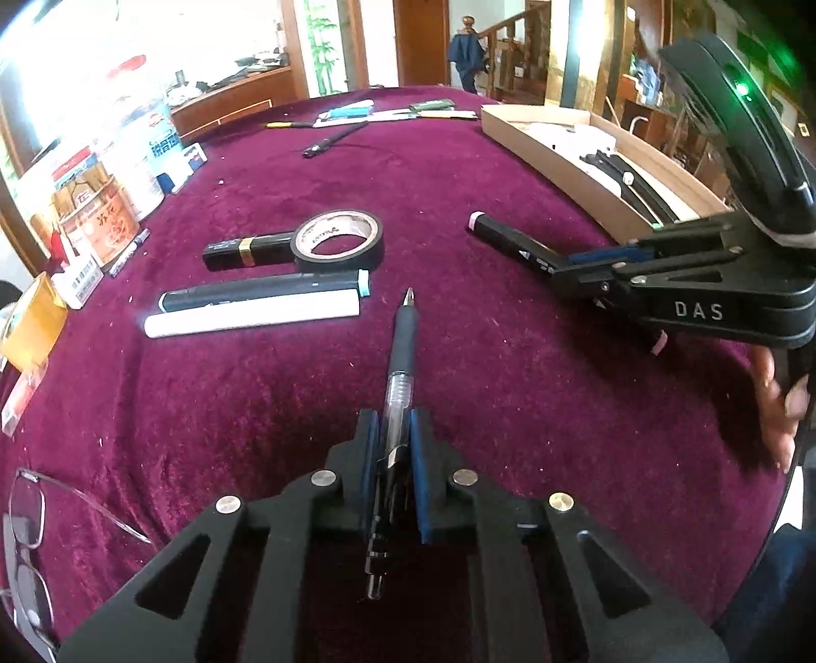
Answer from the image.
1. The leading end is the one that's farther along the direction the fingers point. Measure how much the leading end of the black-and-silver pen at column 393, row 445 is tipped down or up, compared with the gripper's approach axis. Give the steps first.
Ends: upper column 408, row 288; lower column 376, row 599
Axis, lower to upper (right, down, forward): [0.07, -0.77, 0.63]
Fingers: [-0.06, -0.25, 0.97]
Result: 36° up
